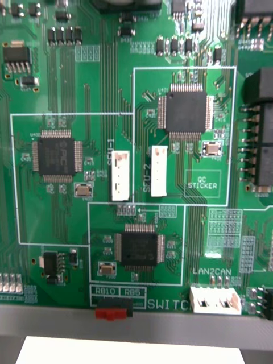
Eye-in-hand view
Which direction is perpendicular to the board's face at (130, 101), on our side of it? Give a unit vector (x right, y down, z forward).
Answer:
(-0.05, 0.15, -0.99)
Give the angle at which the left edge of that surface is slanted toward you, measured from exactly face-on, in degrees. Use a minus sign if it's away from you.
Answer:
-5
